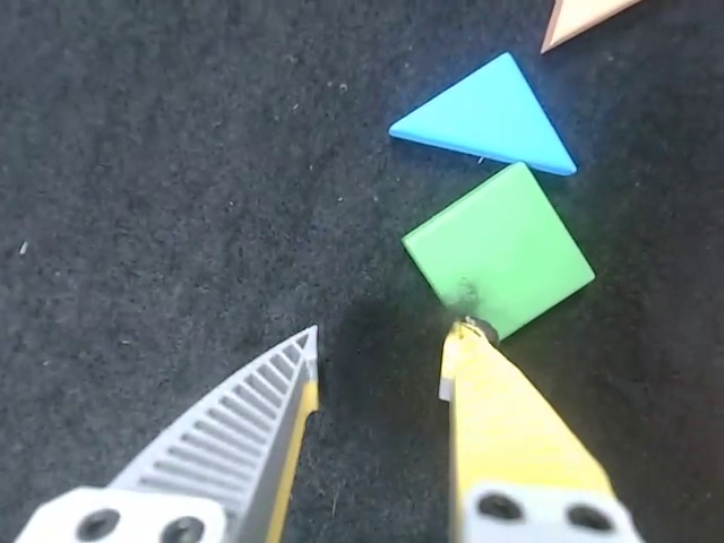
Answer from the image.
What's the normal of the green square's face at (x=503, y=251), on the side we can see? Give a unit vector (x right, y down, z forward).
[0.01, 0.12, -0.99]
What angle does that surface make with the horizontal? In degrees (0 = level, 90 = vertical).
2°
